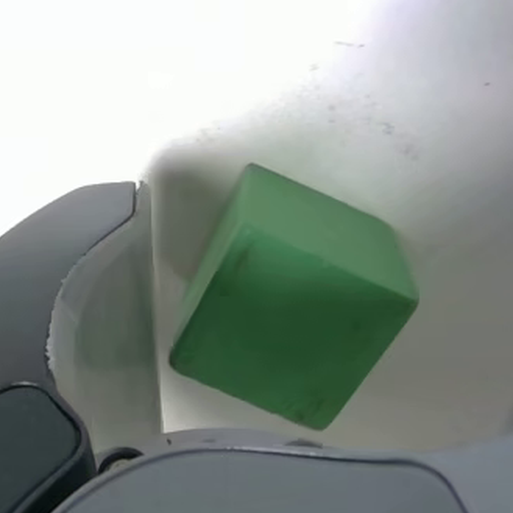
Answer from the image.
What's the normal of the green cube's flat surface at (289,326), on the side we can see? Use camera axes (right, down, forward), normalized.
(0.02, 0.38, -0.92)
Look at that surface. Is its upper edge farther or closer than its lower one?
closer
